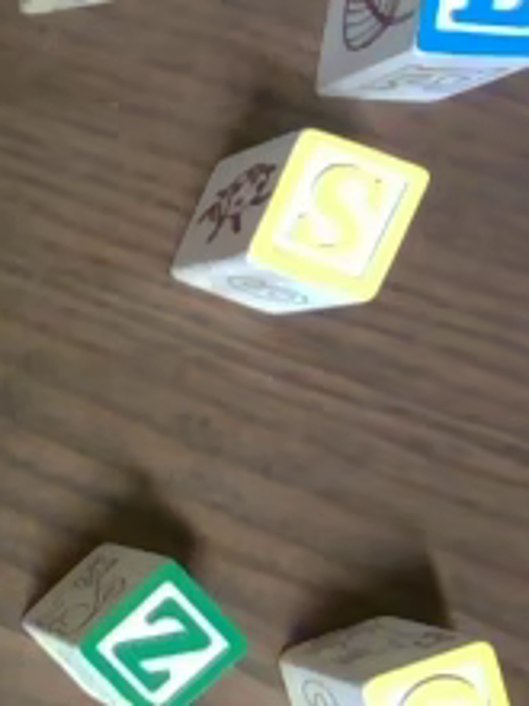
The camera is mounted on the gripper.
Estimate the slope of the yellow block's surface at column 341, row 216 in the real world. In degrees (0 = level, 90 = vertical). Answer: 1 deg.
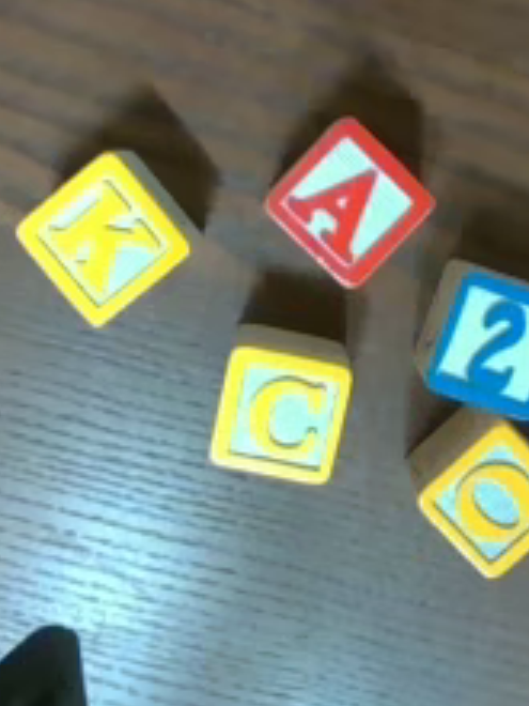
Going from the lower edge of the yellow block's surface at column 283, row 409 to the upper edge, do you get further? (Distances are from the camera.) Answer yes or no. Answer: No.
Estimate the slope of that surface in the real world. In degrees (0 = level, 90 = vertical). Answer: 1 deg.
